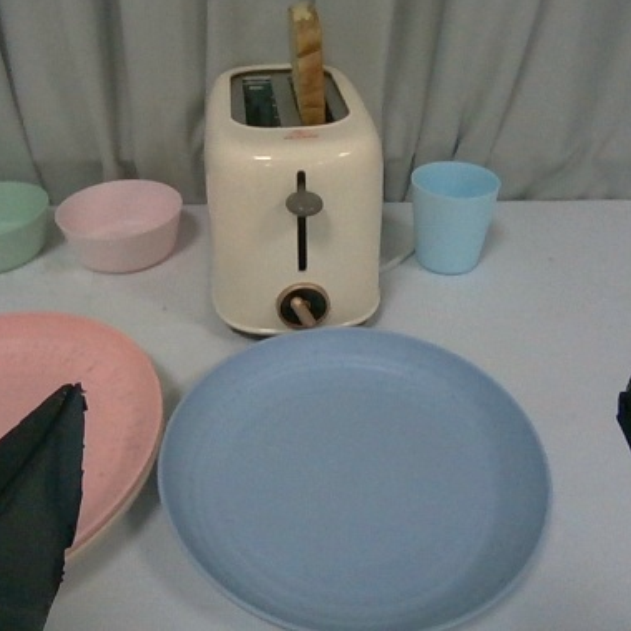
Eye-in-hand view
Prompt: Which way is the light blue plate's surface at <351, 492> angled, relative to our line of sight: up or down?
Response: up

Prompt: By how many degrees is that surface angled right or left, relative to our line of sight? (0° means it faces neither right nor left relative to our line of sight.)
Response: right by 3 degrees

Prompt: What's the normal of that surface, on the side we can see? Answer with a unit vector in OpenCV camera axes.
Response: x=0.00, y=-0.79, z=-0.62

